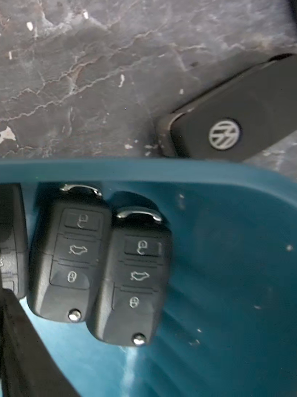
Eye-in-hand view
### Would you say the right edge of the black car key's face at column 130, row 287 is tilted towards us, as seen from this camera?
nope

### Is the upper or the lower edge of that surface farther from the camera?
lower

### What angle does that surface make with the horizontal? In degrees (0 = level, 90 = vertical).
5 degrees

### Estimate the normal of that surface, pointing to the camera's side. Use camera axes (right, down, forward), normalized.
x=0.54, y=0.22, z=-0.81

